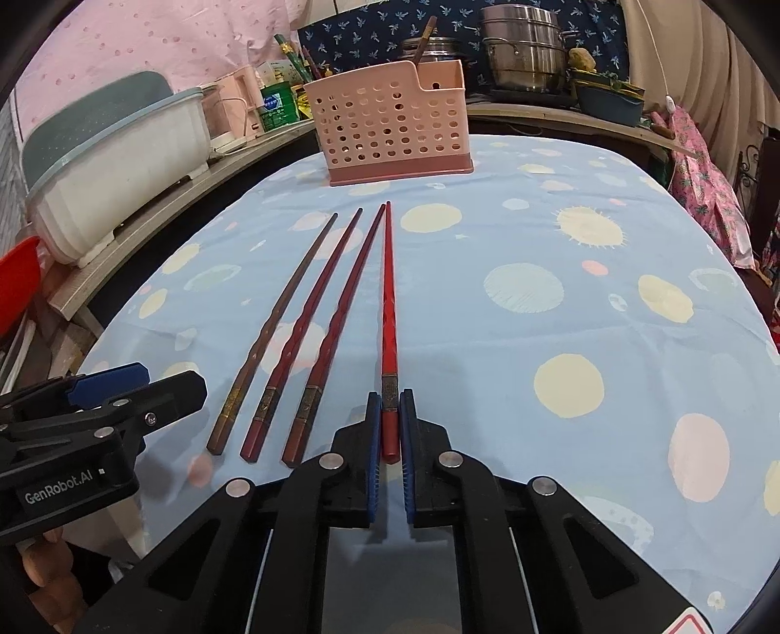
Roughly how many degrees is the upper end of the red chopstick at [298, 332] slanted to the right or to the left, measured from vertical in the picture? 24 degrees to the right
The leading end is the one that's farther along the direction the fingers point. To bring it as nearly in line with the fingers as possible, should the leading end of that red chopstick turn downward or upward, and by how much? Turn it 33 degrees downward
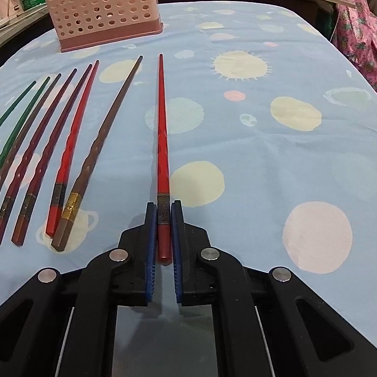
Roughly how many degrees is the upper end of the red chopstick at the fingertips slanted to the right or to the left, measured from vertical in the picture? 1 degree to the left
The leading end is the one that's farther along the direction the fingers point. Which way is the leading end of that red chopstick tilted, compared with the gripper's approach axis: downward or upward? Upward
